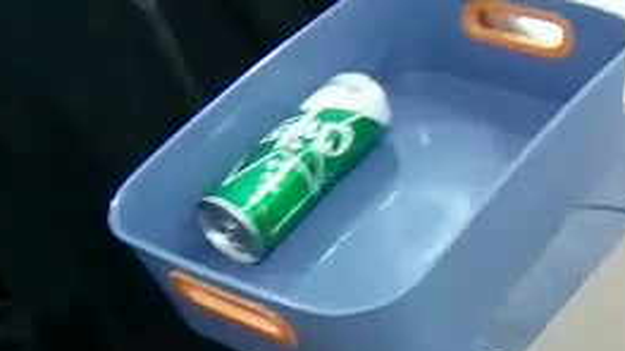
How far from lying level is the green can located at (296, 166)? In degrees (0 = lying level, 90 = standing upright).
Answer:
3 deg
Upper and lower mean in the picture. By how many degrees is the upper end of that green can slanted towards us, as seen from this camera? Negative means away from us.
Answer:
-26
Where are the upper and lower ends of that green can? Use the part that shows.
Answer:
(379, 86) and (216, 250)
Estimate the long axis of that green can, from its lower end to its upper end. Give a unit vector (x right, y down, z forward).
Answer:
x=0.63, y=-0.65, z=0.43
